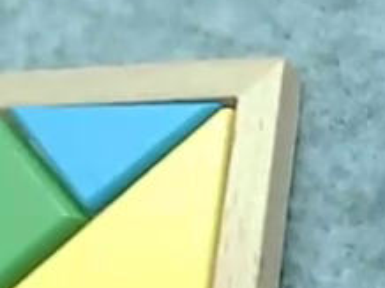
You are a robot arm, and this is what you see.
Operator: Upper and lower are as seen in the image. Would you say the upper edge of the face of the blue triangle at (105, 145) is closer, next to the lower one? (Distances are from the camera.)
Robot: No
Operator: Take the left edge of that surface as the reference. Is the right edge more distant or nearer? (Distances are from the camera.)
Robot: Nearer
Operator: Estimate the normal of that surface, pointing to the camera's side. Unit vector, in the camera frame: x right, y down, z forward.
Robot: [-0.47, -0.51, -0.72]
